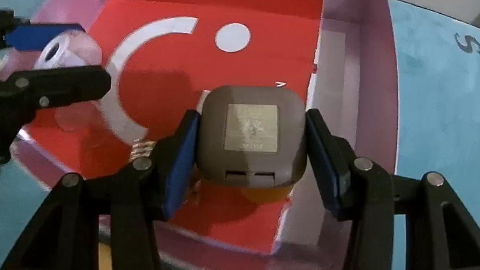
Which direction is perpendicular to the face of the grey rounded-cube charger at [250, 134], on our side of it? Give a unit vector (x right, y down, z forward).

(-0.07, -0.25, -0.97)

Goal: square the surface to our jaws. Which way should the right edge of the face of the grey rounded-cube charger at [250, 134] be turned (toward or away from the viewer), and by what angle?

Turn it 2 deg away from the viewer.

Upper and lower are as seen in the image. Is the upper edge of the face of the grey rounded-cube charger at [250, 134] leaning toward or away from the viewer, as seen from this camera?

Away.

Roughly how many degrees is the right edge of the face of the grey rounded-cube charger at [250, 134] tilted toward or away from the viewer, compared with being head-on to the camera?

2 deg toward.

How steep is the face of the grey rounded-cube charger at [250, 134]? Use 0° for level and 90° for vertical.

3 deg.

